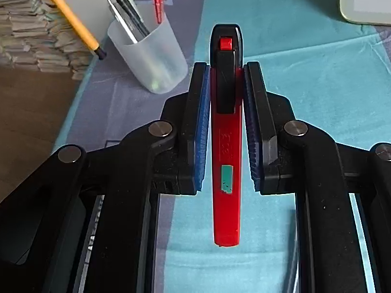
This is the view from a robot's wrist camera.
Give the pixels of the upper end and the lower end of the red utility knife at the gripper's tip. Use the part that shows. (224,24) and (228,246)
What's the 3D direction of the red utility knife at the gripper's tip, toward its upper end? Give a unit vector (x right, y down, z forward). [-0.03, -0.91, -0.42]
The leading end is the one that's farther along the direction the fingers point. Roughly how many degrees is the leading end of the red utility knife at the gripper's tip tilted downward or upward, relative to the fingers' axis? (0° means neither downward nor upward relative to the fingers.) 71 degrees up
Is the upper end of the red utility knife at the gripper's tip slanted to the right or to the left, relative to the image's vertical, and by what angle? 1 degree left
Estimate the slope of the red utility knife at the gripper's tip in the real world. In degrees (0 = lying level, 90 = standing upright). 48 degrees
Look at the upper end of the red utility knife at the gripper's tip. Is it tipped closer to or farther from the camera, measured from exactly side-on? Closer
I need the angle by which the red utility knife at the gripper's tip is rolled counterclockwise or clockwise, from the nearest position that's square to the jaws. 1 degree CCW
